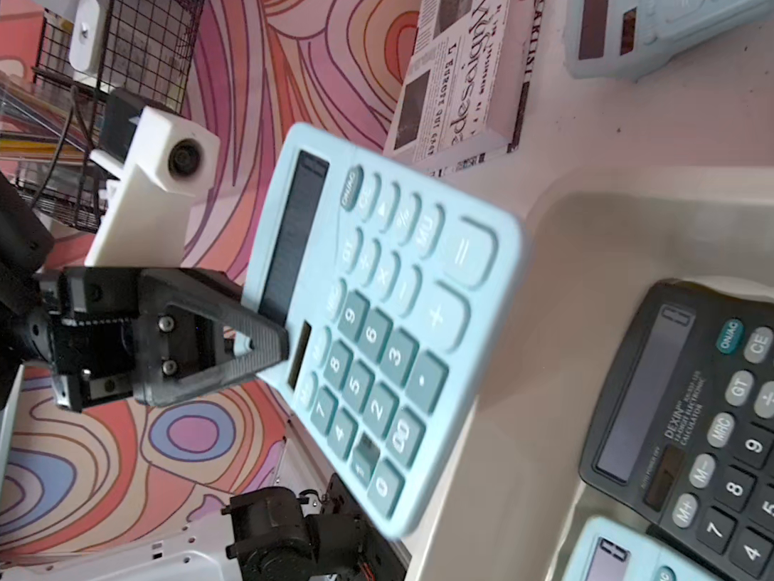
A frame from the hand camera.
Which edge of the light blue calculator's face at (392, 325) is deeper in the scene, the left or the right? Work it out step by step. Normal (right, down, forward): (-0.76, -0.14, -0.64)
Result: Left
